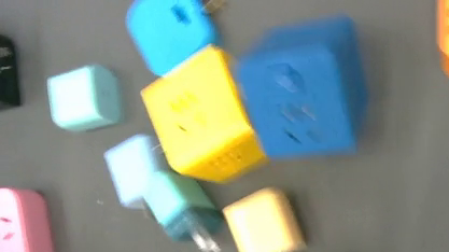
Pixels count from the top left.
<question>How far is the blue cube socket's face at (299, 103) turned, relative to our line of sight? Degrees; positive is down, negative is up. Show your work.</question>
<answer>Normal (right, down, forward): [-0.35, 0.45, -0.82]
Result: 24</answer>
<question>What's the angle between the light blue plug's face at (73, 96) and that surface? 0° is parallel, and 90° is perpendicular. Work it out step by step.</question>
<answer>Normal (right, down, forward): [-0.52, -0.24, -0.82]
Other normal: [-0.35, 0.45, -0.82]
Result: 42 degrees</answer>
